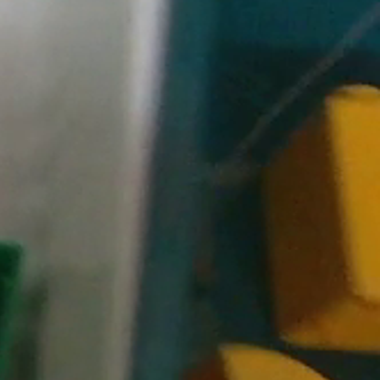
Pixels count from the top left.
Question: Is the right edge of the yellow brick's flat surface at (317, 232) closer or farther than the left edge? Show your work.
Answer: Normal (right, down, forward): (-0.94, -0.07, -0.32)
Result: Closer

